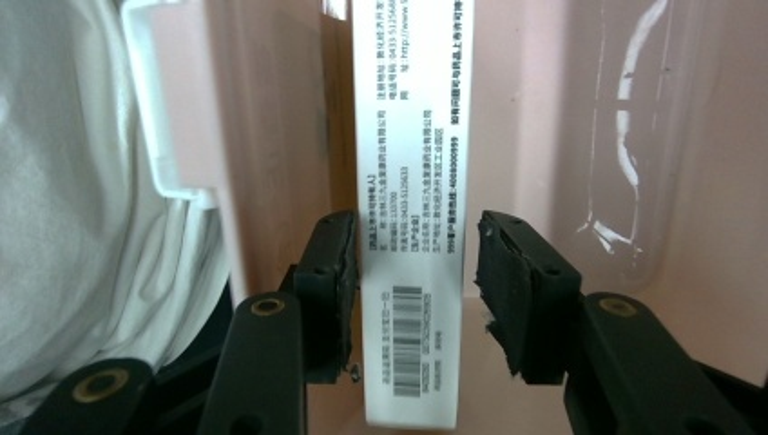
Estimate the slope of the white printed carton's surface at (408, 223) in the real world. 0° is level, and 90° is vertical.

2 degrees

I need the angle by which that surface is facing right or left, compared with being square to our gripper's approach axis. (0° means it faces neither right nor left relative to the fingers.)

Left by 7 degrees

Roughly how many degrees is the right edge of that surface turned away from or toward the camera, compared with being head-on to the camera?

Toward by 4 degrees

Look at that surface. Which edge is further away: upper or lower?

Lower

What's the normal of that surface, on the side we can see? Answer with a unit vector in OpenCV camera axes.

x=-0.12, y=0.27, z=-0.96

